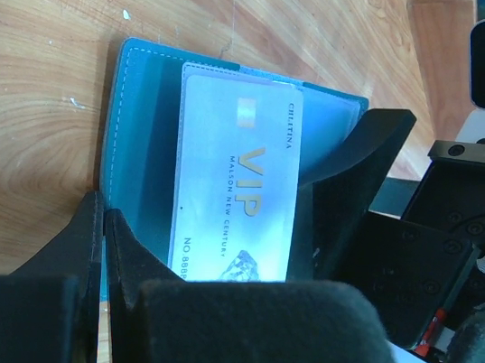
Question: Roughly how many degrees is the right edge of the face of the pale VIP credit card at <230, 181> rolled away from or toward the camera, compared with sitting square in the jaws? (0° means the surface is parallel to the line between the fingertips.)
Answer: Away by 16 deg

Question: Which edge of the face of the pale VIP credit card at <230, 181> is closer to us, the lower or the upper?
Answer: Upper

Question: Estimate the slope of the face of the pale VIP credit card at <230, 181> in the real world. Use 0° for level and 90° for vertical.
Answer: 26 deg

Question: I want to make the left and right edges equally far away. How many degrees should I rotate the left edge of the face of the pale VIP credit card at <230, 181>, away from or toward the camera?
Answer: Turn it away from the camera by 33 deg

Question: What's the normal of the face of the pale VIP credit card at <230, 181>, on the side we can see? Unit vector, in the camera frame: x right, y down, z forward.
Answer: (0.56, 0.14, -0.82)

